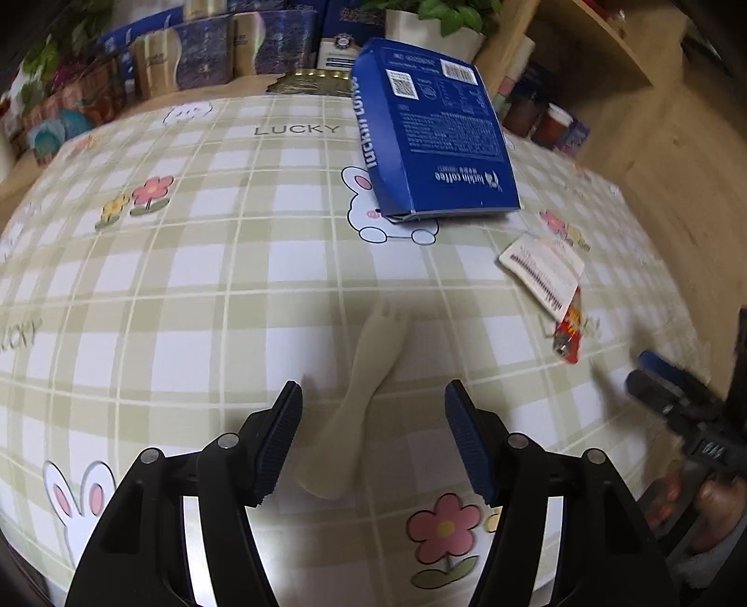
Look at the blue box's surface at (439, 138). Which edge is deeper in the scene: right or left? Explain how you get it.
Normal (right, down, forward): x=0.39, y=0.04, z=-0.92
Result: the right edge

